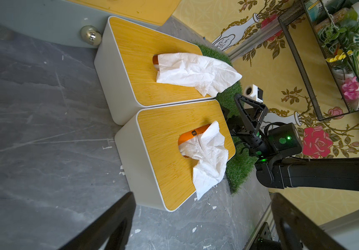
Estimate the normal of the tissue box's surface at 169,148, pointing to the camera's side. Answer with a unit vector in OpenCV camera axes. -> x=0.61, y=-0.27, z=-0.75
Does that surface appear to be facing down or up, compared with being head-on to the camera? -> up
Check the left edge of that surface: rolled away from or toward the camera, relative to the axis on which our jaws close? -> toward
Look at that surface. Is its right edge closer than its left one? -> nope
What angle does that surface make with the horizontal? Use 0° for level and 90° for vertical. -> 2 degrees
